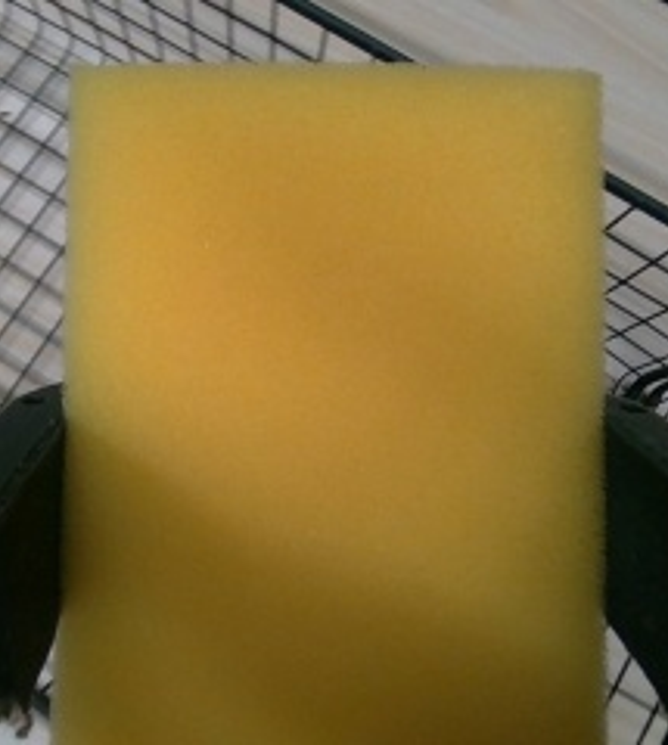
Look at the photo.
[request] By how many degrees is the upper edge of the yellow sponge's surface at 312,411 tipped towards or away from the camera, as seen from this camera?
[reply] towards by 3 deg
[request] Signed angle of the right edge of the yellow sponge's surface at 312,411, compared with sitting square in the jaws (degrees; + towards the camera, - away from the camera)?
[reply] 0
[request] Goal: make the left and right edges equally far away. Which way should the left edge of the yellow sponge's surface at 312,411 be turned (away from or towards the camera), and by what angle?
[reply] turn it away from the camera by 5 deg
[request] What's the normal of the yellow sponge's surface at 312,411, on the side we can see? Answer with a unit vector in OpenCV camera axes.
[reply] [0.12, -0.01, -0.99]
